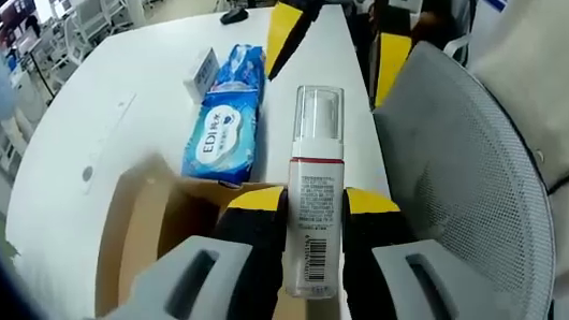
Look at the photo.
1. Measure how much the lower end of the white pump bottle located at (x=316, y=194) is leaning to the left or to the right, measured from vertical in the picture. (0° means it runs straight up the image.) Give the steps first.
Ends: lower (x=308, y=299); upper (x=322, y=86)
Result: left by 4°
